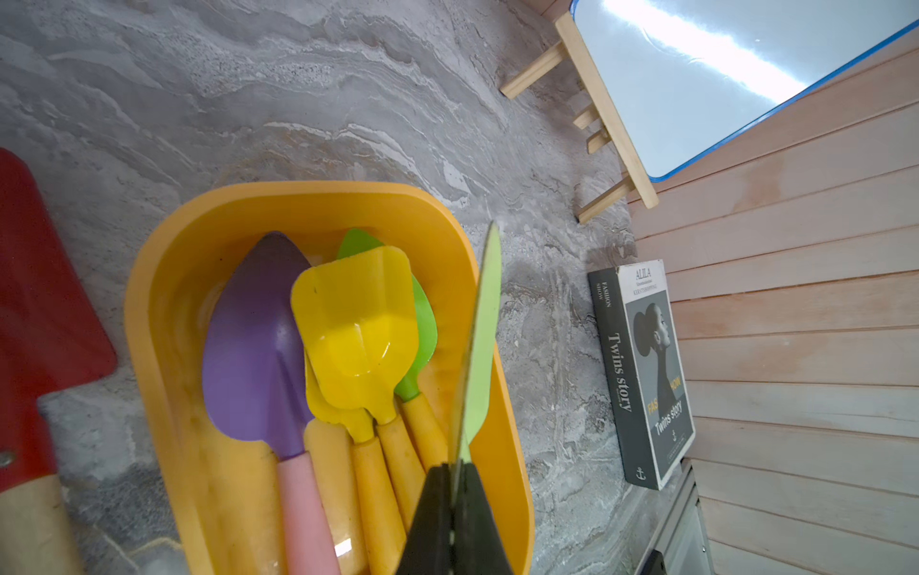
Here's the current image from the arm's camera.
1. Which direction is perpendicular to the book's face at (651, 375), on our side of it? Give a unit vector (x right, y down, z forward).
x=0.64, y=-0.15, z=-0.75
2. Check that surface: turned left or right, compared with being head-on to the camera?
Right.
